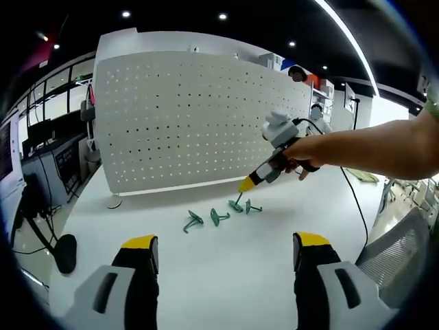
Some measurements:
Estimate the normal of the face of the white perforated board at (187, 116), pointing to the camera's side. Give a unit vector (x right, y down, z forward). x=0.37, y=0.39, z=-0.84
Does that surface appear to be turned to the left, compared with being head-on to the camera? No.
